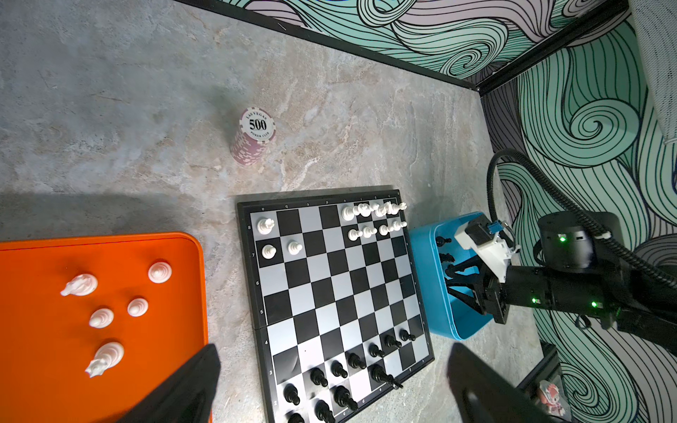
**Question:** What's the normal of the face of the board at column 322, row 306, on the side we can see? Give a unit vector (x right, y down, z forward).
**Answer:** x=0.51, y=-0.20, z=-0.83

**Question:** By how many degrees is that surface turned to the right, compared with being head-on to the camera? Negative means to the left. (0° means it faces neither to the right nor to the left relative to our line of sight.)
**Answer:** 27

